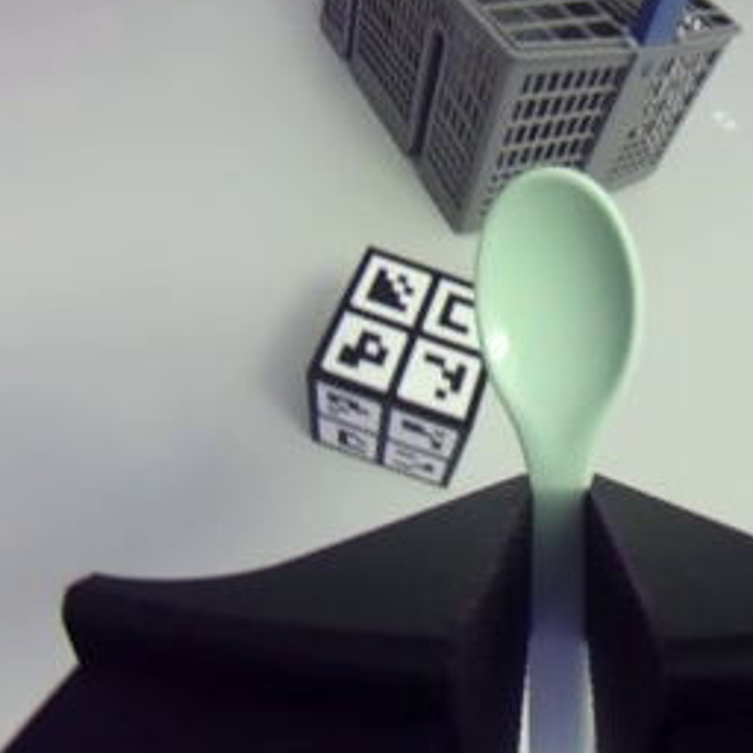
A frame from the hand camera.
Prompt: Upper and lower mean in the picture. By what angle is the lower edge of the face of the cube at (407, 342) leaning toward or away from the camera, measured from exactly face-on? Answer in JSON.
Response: {"direction": "toward", "degrees": 30}

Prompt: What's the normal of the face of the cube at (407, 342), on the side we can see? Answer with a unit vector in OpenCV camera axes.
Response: x=0.06, y=-0.46, z=-0.89

